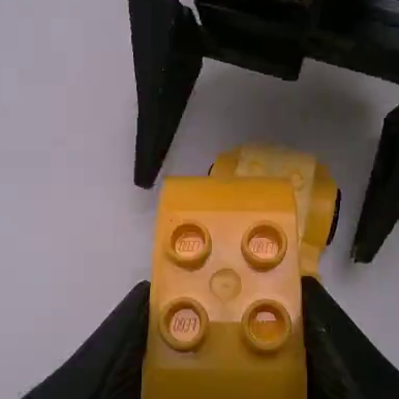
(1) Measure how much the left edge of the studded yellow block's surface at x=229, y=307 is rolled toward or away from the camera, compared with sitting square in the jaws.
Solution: 0 deg
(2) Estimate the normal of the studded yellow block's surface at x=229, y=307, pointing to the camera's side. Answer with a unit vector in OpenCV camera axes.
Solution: (-0.06, -0.33, -0.94)
